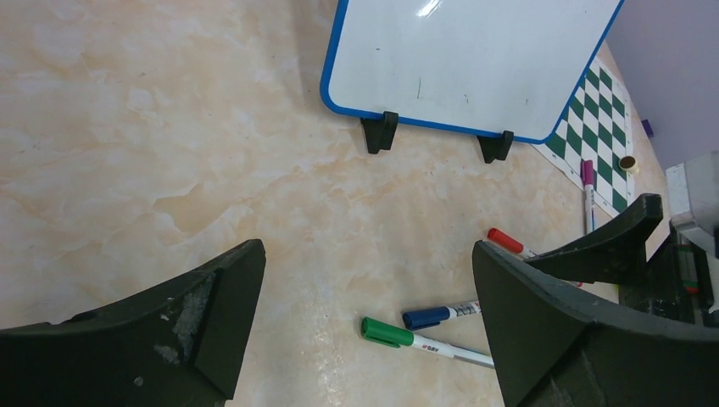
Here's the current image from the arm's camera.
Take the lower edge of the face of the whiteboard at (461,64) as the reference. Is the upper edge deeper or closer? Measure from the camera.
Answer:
Closer.
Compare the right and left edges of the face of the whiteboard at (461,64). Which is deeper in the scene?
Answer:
Right.
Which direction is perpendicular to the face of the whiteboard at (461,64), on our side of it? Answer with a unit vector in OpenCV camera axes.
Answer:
(0.44, 0.51, -0.74)
